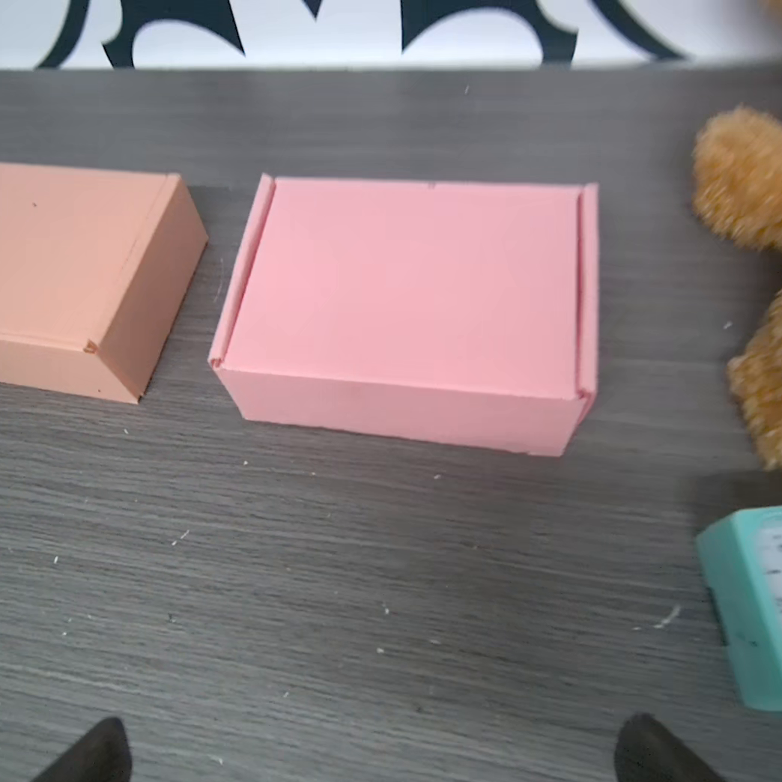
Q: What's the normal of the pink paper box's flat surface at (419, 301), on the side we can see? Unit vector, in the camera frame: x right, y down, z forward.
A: x=-0.08, y=-0.50, z=-0.86
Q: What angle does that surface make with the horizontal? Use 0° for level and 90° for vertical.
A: 1°.
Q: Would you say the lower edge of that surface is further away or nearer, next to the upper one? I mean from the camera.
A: Nearer.
